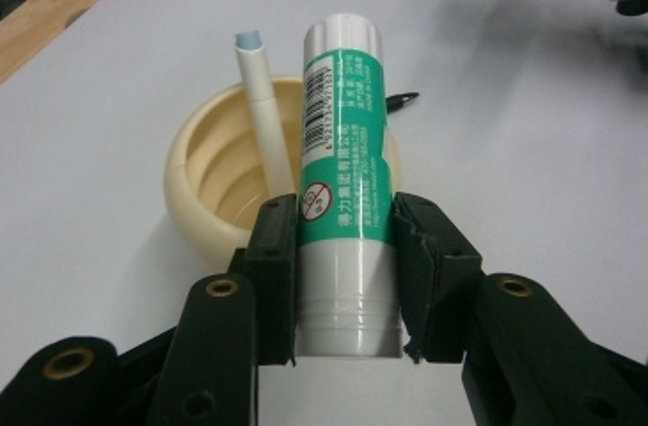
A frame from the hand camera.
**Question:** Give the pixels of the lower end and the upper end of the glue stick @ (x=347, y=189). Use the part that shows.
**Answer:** (x=351, y=356) and (x=344, y=14)

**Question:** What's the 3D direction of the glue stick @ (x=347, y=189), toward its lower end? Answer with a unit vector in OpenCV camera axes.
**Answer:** [0.00, 0.94, -0.33]

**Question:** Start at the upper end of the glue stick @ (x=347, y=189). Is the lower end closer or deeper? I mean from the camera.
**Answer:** closer

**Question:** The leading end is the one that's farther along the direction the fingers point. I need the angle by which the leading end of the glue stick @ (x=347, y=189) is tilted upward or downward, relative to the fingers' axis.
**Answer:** 53 degrees up

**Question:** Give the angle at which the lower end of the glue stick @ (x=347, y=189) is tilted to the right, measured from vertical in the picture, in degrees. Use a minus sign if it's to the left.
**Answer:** 1

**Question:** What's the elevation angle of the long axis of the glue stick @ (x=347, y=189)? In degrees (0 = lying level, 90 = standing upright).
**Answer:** 8 degrees

